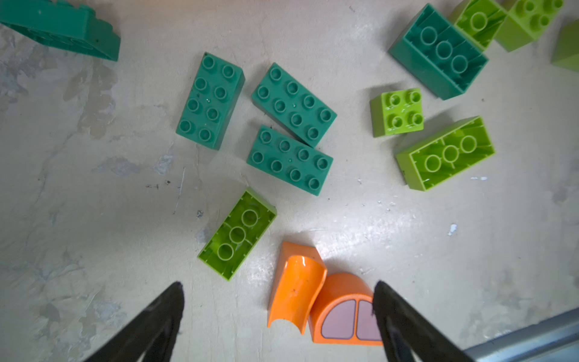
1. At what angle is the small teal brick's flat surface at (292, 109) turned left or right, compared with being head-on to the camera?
5° right
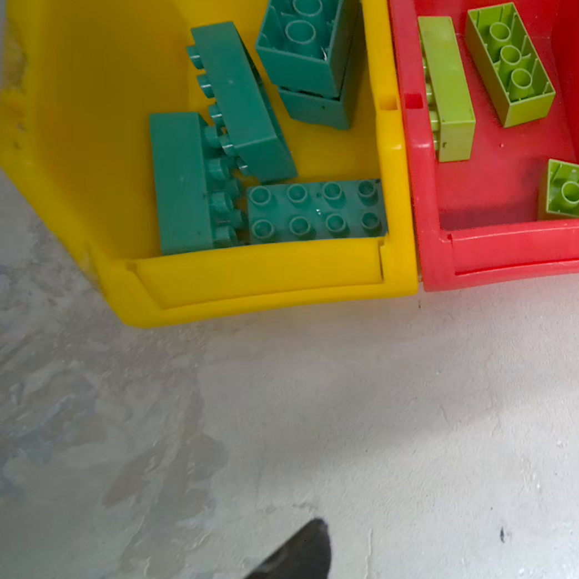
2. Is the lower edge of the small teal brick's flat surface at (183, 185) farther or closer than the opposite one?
closer
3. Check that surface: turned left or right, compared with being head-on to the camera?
left
